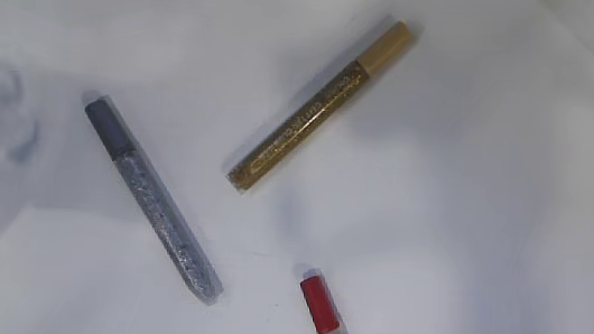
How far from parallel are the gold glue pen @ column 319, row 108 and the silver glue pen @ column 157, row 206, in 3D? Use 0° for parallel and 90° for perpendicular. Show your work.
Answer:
Ends: right column 407, row 27; left column 234, row 185
Axis, left to right (right, down, forward): (0.74, -0.67, -0.08)
Other ends: upper column 91, row 102; lower column 216, row 300
Other axis, lower to upper: (-0.50, -0.86, 0.09)
Result: 79°.
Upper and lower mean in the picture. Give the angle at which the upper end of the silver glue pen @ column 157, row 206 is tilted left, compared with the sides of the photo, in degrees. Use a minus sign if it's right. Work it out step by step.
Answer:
Ends: upper column 91, row 102; lower column 216, row 300
Result: 32
